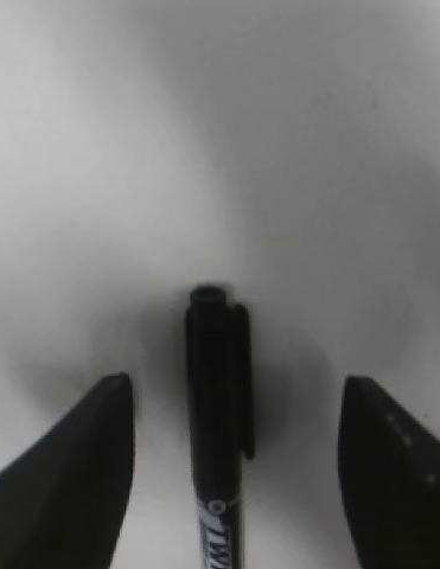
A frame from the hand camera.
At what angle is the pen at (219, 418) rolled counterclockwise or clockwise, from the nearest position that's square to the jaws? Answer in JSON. {"direction": "CCW", "degrees": 1}
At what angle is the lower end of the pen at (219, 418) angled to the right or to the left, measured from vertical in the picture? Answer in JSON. {"direction": "right", "degrees": 1}
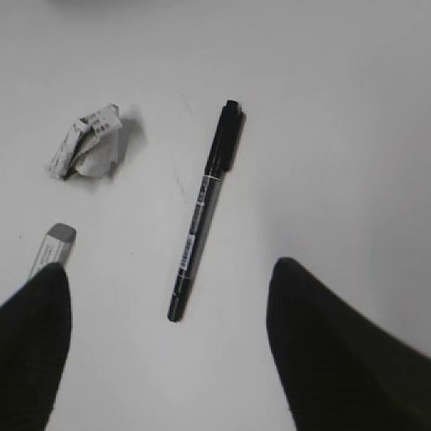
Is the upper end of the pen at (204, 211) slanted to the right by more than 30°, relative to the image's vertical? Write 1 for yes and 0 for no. 0
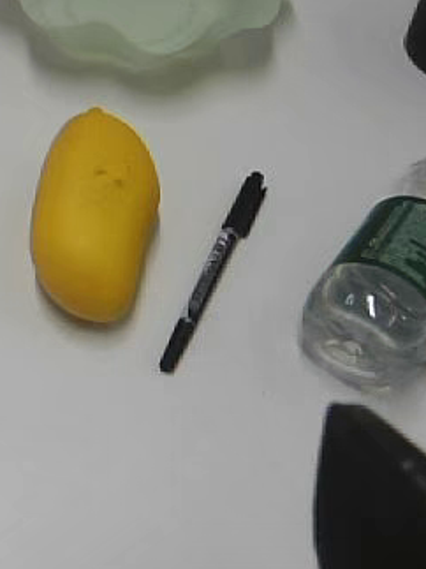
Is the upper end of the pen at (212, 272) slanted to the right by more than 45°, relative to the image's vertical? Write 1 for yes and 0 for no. 0
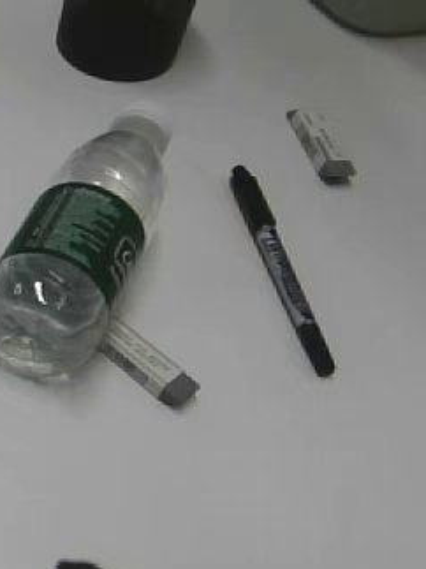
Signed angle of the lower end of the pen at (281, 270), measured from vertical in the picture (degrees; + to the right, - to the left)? 24
